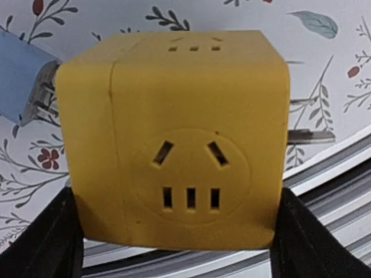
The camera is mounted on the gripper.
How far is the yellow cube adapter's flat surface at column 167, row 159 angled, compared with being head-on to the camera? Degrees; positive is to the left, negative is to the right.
8

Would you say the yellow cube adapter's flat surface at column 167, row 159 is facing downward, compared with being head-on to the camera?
yes

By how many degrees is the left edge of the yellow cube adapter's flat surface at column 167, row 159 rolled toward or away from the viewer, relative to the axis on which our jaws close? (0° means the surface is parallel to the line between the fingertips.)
away from the viewer by 6 degrees

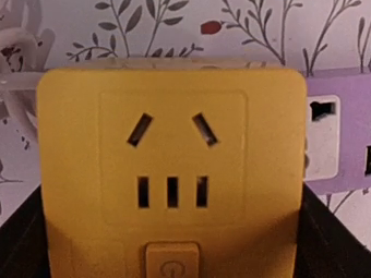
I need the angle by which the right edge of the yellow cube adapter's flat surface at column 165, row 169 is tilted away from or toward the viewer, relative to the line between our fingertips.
0 degrees

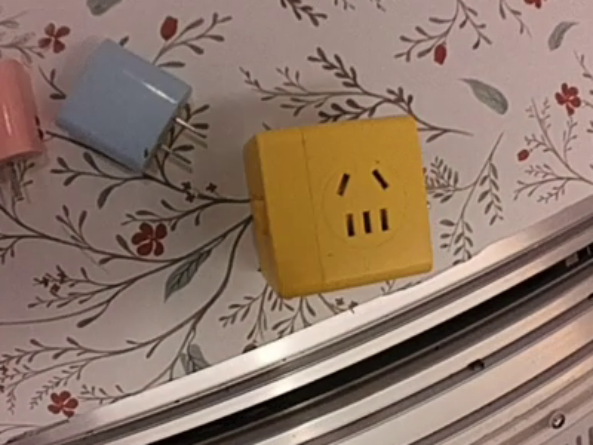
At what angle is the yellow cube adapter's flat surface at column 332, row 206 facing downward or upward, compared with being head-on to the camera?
downward by 1 degree

